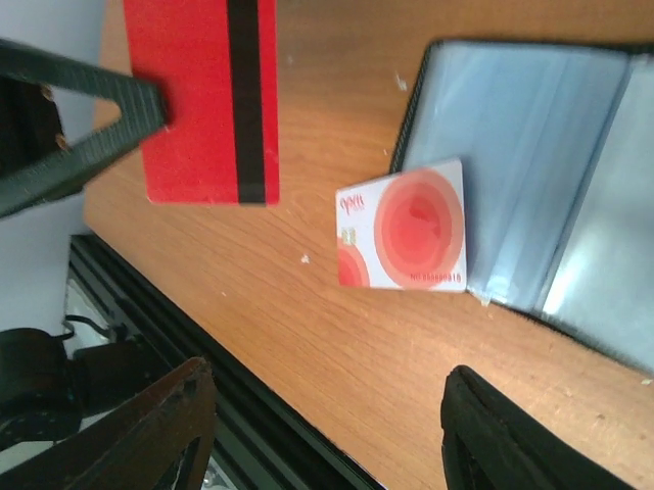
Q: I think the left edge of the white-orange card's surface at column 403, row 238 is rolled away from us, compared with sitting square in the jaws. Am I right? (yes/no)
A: yes
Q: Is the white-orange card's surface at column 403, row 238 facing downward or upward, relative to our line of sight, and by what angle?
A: downward by 1 degree
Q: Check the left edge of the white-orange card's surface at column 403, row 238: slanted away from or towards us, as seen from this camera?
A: away from us
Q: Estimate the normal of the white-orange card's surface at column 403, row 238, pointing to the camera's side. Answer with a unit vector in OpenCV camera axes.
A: (-0.82, 0.02, -0.58)
